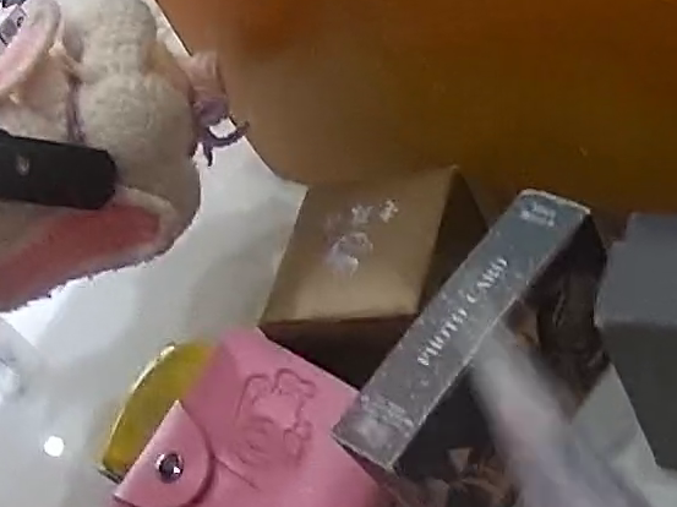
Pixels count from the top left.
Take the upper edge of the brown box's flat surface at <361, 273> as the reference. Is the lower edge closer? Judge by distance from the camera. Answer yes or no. yes
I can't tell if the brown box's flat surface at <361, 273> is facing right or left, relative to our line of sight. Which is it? left
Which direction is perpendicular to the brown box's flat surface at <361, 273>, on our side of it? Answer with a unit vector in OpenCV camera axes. x=-0.43, y=-0.61, z=-0.67
